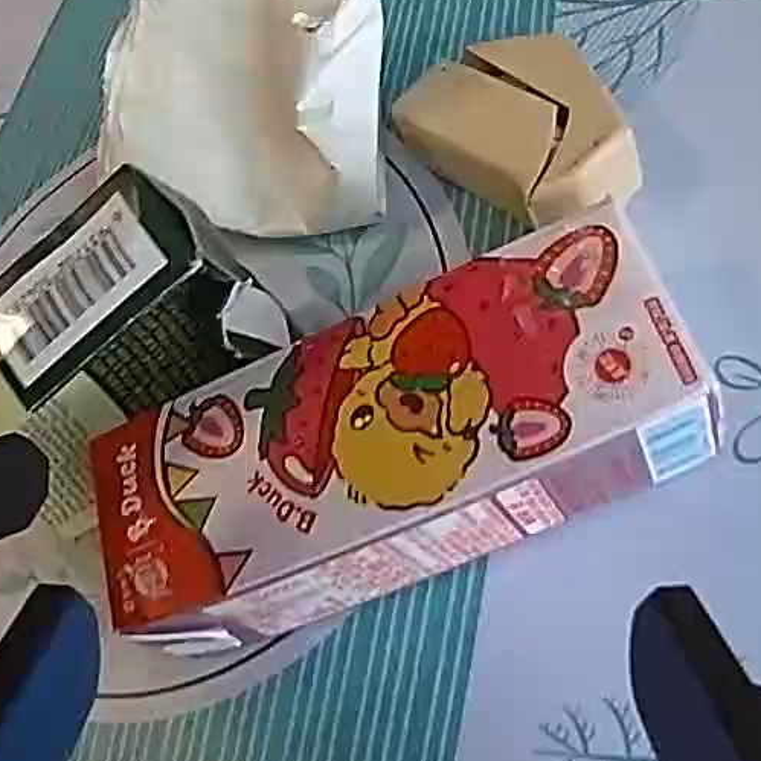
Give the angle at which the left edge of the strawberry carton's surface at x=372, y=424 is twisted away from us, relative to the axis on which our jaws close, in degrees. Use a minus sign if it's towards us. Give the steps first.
Normal (right, down, forward): x=-0.36, y=-0.38, z=-0.85
Line between the fingertips: x=1.00, y=0.00, z=0.02
Result: 22

